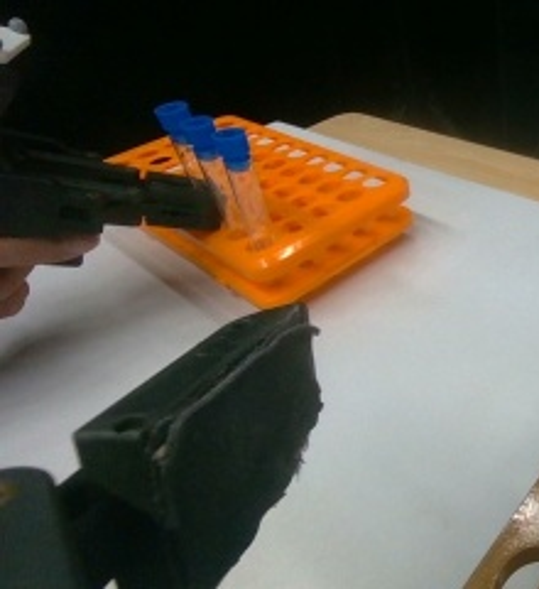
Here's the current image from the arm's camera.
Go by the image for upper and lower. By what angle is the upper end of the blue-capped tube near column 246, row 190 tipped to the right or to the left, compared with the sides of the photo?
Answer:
17° left.
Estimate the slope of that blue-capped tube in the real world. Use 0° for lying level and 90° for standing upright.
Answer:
84°.
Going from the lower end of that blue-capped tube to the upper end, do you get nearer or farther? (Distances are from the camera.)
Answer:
Nearer.
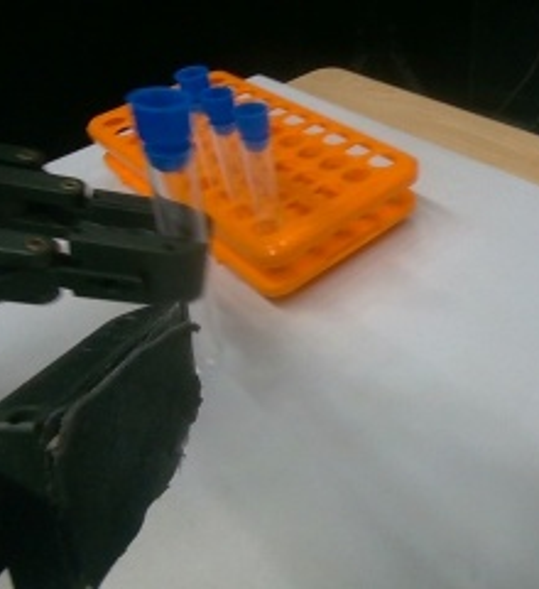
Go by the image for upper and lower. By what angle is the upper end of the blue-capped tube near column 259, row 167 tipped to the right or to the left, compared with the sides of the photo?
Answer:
9° left.
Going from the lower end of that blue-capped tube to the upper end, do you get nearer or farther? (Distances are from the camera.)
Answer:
Nearer.
